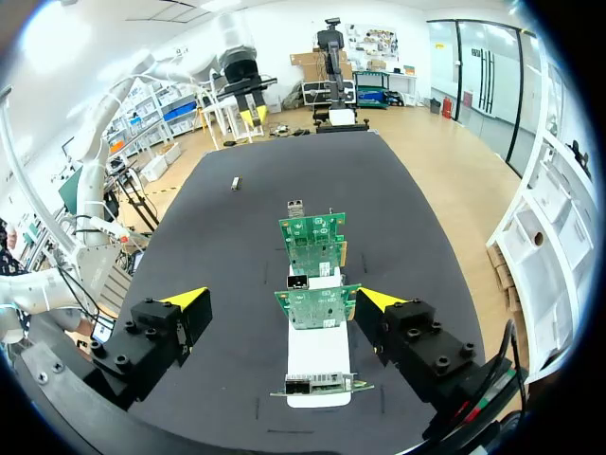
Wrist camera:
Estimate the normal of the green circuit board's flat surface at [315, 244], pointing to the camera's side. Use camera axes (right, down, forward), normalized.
[0.05, 0.73, -0.69]
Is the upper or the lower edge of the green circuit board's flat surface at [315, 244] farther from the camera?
The lower edge
